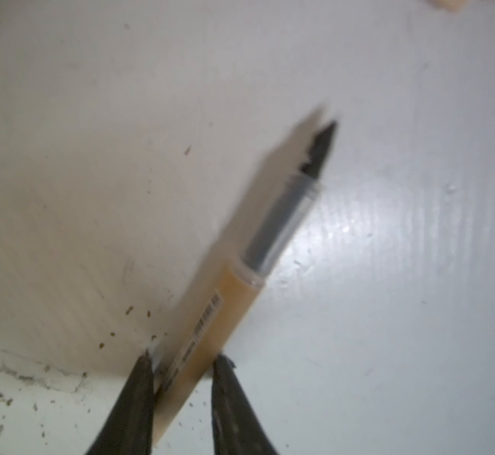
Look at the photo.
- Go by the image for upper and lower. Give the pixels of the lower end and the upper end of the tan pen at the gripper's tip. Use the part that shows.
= <146, 433> and <343, 125>
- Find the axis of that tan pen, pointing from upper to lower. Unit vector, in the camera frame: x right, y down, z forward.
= (-0.53, 0.84, 0.12)
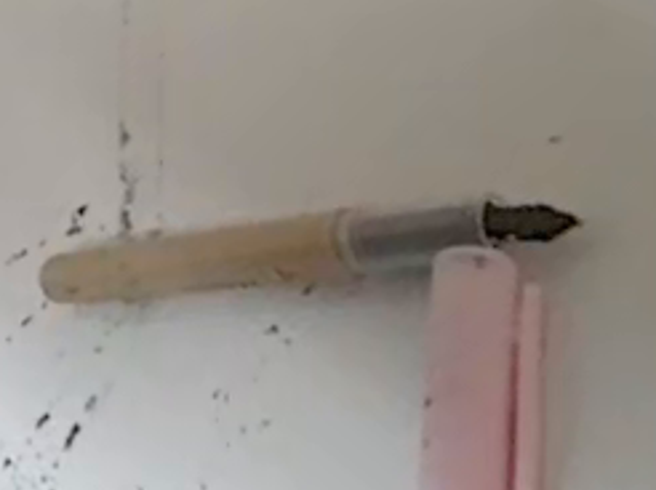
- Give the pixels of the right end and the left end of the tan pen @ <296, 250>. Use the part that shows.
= <576, 216> and <38, 280>
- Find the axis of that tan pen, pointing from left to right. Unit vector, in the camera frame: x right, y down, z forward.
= (0.77, -0.11, -0.62)
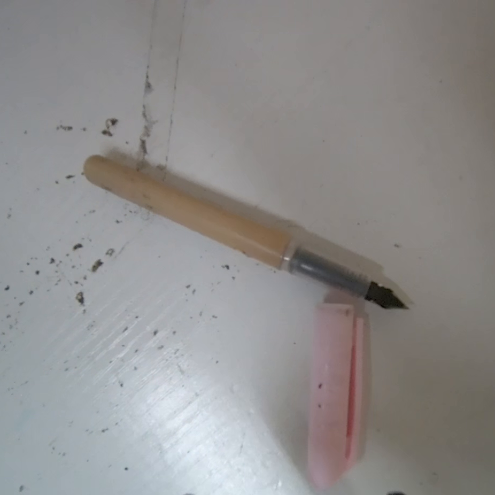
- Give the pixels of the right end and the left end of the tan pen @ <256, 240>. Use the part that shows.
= <406, 306> and <84, 164>
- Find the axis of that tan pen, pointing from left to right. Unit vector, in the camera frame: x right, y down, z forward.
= (0.90, 0.36, -0.25)
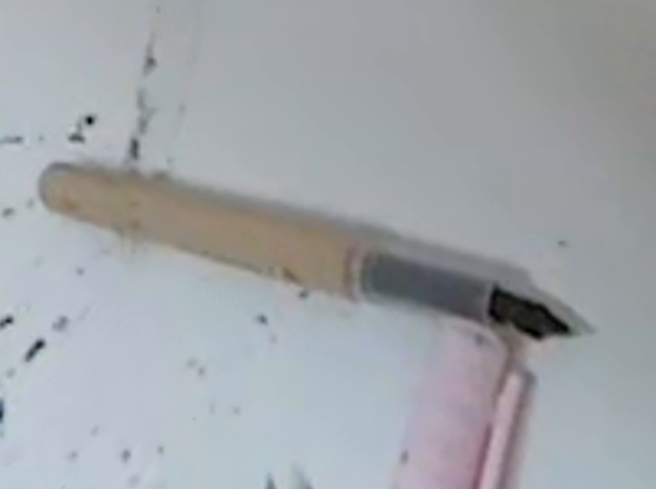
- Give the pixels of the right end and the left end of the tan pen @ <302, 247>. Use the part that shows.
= <580, 318> and <40, 180>
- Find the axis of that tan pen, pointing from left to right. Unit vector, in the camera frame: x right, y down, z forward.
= (0.83, 0.16, -0.54)
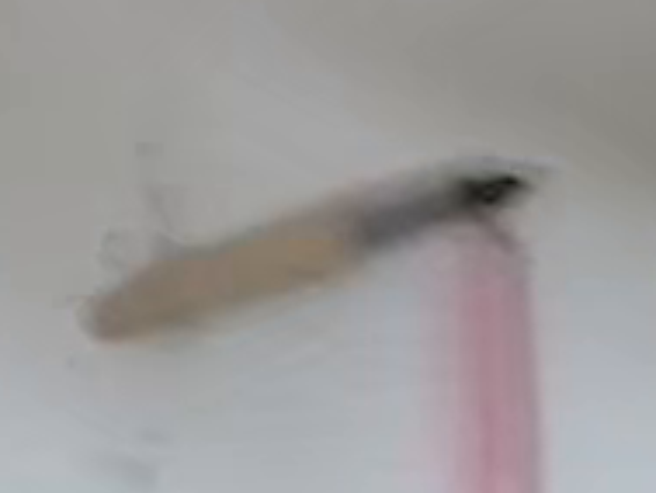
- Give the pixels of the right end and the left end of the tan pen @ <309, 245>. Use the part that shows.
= <526, 167> and <84, 326>
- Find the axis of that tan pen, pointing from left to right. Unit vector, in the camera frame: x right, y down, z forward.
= (0.68, -0.21, -0.70)
